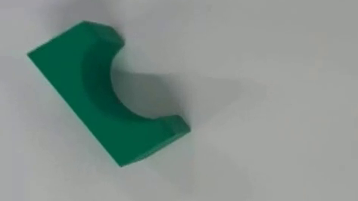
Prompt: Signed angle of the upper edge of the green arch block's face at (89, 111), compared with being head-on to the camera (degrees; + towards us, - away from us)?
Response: -9

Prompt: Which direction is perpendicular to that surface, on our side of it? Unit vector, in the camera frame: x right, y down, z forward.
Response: (0.06, -0.18, -0.98)

